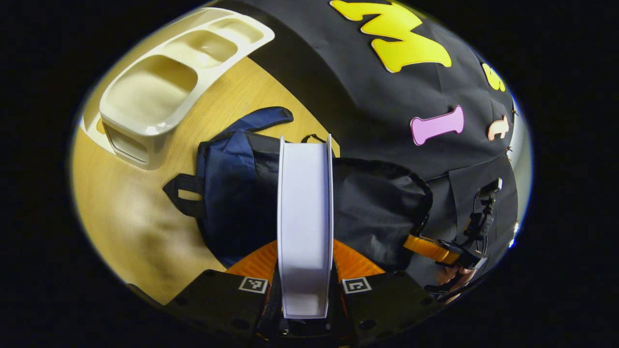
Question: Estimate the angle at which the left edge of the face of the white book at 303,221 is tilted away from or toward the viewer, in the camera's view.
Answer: 1° toward

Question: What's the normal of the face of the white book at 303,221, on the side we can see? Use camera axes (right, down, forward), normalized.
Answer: [0.05, -0.25, -0.97]

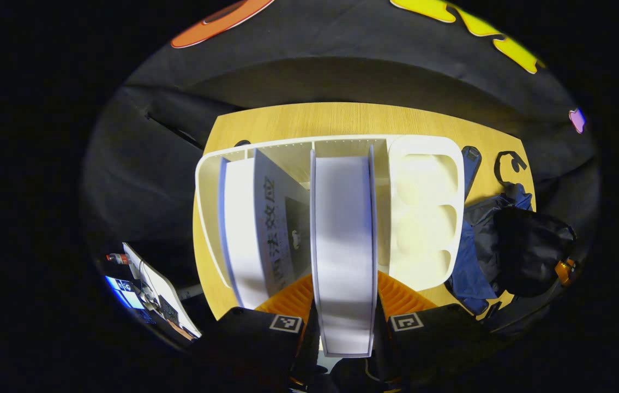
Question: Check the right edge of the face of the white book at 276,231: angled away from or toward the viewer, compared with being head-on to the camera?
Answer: away

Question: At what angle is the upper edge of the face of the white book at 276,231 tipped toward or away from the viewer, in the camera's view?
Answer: 5° away

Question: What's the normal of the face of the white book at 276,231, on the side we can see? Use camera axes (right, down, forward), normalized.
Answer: [0.96, -0.09, -0.25]

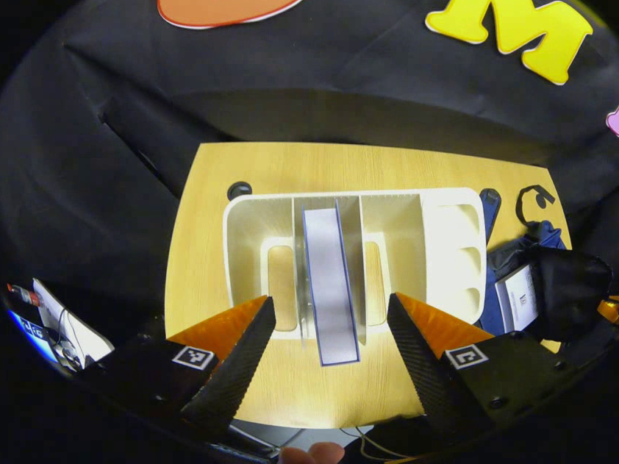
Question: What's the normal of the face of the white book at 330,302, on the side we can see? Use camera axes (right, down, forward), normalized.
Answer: [0.01, -0.24, -0.97]

